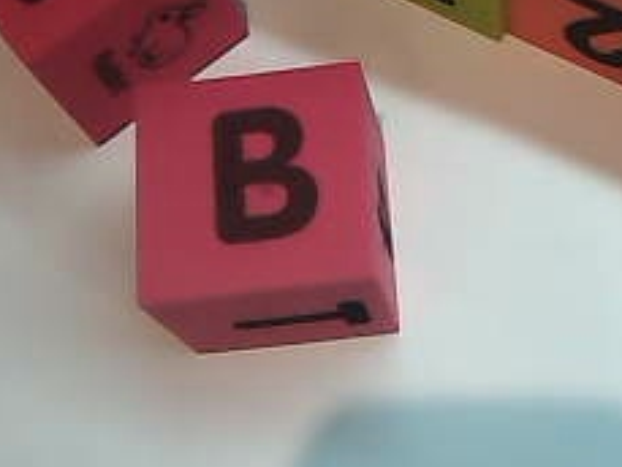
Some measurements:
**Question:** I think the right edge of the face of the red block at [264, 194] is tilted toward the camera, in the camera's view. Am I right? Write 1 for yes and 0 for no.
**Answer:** 1

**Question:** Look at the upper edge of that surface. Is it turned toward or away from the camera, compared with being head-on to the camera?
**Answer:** away

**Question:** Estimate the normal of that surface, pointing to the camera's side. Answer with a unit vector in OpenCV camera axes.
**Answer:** (-0.16, -0.30, -0.94)

